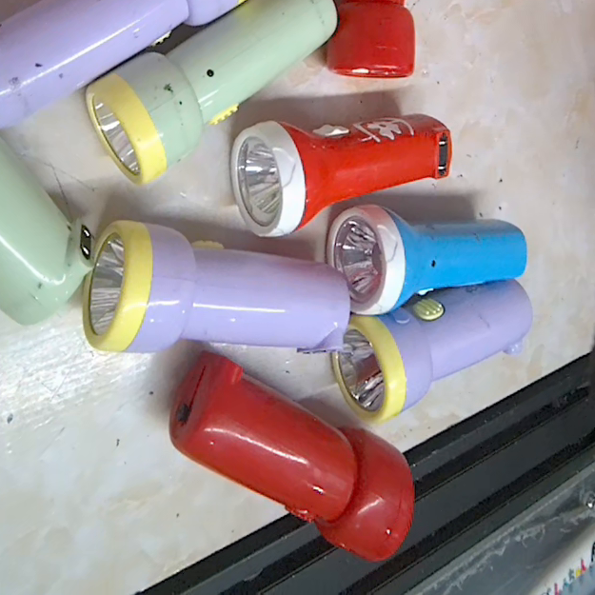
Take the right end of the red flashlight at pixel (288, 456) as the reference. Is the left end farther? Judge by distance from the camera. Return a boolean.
False
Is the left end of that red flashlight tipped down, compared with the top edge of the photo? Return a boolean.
False
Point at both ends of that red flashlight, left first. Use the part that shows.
(176, 393) and (411, 525)
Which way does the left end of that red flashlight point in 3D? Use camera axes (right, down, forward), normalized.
(-0.74, -0.42, -0.53)
